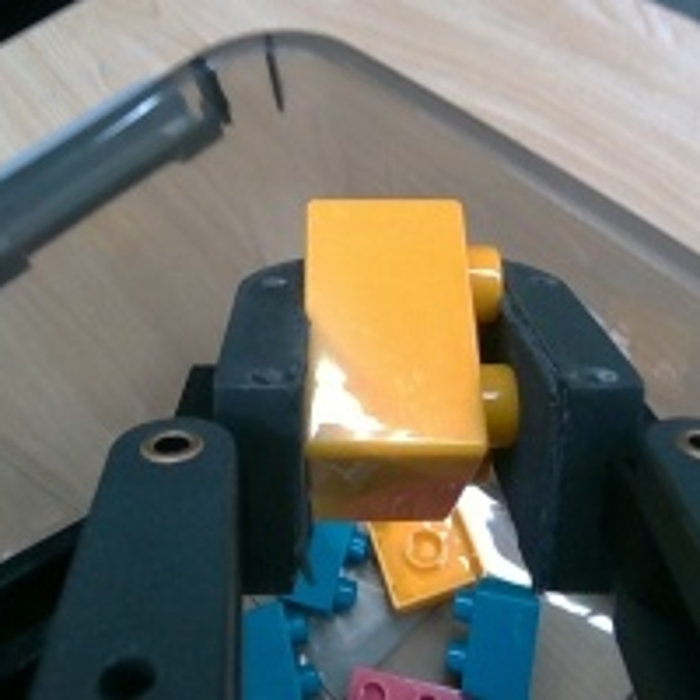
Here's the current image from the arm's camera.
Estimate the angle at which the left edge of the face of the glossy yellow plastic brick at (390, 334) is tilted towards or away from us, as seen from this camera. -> towards by 3 deg
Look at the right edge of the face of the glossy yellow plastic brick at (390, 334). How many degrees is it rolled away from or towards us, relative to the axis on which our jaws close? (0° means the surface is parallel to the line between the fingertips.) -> towards by 1 deg
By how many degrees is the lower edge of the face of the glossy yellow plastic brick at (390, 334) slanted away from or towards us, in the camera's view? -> towards by 30 deg
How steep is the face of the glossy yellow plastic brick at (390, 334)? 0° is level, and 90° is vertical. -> 6 deg
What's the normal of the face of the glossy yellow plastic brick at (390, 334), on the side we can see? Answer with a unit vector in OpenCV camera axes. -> [0.00, -0.49, -0.87]
